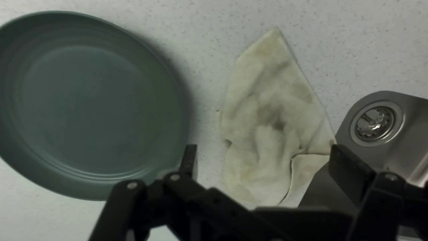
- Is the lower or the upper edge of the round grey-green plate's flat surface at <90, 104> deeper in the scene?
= Lower
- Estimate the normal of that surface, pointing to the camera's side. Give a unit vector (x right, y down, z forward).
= (0.04, 0.43, -0.90)
